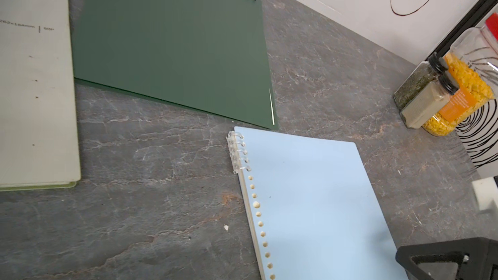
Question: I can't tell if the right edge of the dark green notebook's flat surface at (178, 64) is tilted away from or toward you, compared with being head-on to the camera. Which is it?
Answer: away

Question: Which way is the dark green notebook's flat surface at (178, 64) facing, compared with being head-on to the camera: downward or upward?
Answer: up

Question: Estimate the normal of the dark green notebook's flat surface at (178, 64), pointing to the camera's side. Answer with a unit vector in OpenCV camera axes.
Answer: [0.27, -0.61, -0.74]

